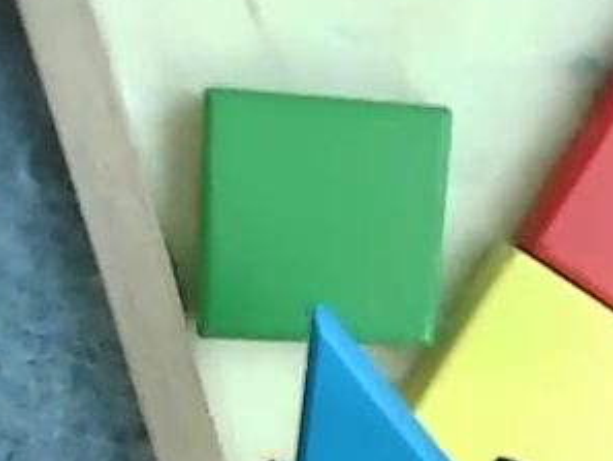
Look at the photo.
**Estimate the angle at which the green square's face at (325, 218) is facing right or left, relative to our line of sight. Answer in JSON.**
{"direction": "right", "degrees": 8}

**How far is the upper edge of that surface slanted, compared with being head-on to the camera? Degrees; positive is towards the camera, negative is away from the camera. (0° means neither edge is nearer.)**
4

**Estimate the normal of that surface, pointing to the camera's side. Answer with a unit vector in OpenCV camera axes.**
x=0.12, y=0.08, z=-0.99

